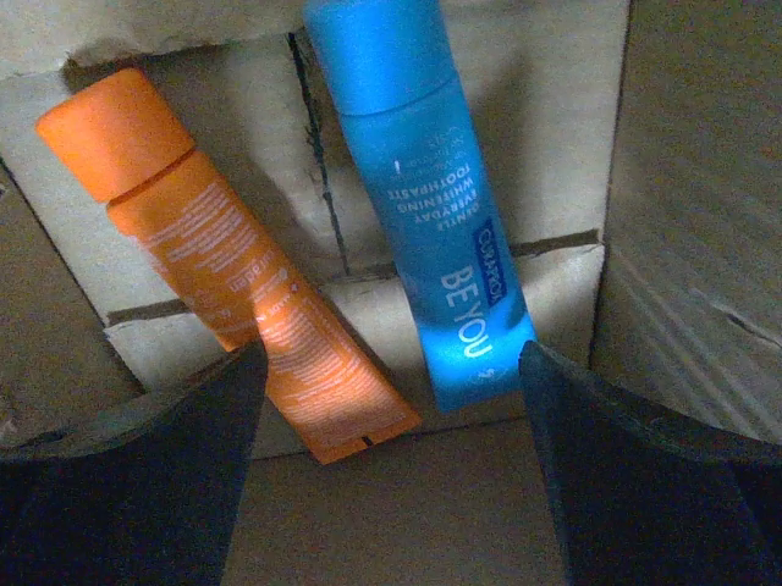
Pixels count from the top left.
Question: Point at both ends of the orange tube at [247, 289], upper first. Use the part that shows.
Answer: [83, 90] and [385, 455]

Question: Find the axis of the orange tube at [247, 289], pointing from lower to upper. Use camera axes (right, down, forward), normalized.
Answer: x=-0.43, y=-0.71, z=-0.56

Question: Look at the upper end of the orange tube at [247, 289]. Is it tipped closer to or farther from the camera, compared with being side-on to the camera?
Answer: closer to the camera

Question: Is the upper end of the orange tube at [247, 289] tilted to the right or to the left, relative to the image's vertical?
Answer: to the left

